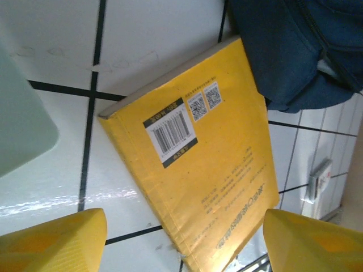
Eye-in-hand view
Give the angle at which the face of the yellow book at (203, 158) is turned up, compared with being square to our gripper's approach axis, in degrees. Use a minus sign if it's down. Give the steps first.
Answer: Normal (right, down, forward): [0.62, 0.20, -0.76]
Fingers: [0.00, -0.44, 0.90]
Result: 11
